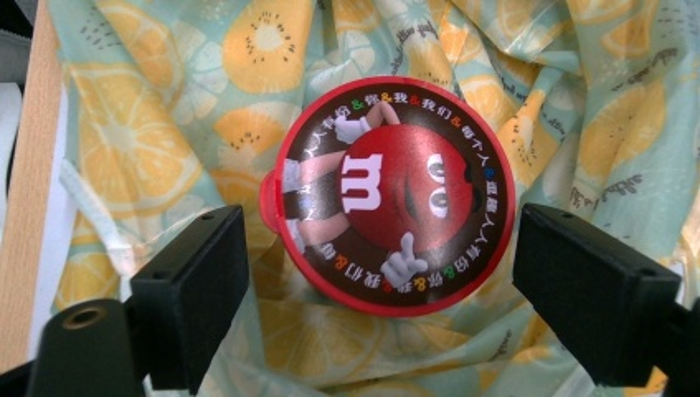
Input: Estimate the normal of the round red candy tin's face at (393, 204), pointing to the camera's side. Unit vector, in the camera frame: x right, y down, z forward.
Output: [0.08, -0.15, -0.99]
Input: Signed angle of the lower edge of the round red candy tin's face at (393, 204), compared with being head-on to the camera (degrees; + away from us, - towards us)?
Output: -8
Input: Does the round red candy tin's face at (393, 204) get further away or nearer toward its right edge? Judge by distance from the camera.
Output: further away
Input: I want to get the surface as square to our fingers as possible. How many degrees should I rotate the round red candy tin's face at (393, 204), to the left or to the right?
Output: turn it to the left by 4°
